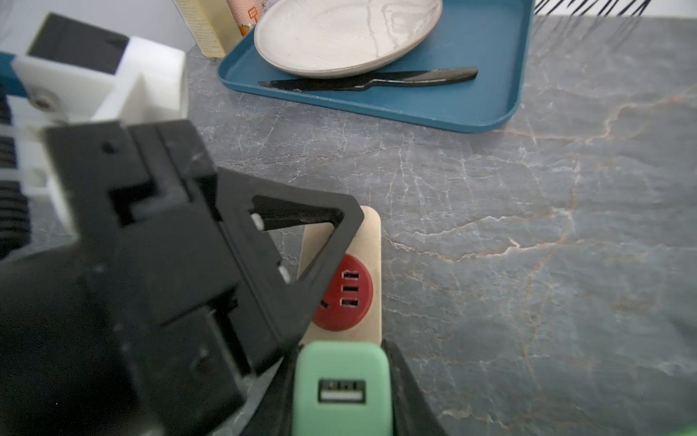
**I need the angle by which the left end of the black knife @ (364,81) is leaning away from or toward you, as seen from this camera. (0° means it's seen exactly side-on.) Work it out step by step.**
Ends: left (259,87); right (477,75)
Axis, right to left (right, down, forward): [-0.98, -0.05, 0.17]
Result: Away from me by 8 deg.

